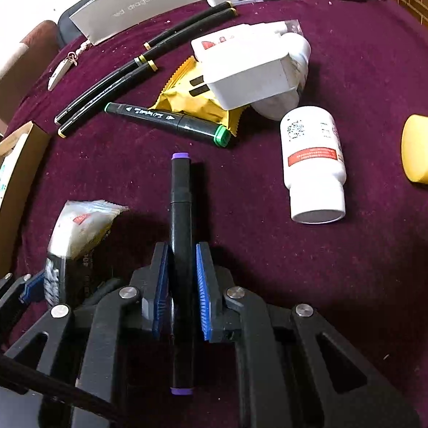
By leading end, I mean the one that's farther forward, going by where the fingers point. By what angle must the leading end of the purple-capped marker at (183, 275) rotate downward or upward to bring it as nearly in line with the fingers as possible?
Turn it 50° down

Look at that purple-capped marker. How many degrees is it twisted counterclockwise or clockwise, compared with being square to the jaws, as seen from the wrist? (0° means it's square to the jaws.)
1° CCW

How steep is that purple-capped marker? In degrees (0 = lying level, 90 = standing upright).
1°

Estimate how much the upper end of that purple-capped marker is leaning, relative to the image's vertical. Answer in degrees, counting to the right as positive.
-1

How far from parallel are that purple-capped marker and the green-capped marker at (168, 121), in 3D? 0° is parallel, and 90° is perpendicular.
52°

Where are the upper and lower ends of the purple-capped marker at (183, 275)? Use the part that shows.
(180, 152) and (185, 395)

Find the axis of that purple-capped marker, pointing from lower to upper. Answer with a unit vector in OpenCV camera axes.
x=-0.07, y=-0.93, z=0.35

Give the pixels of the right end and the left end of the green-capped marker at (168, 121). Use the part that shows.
(231, 139) and (104, 106)

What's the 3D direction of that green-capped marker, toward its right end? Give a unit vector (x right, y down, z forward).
x=0.80, y=0.44, z=-0.41

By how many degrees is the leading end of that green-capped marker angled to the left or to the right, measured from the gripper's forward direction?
48° left

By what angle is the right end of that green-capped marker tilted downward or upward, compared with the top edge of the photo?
15° down

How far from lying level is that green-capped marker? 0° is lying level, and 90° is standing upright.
1°

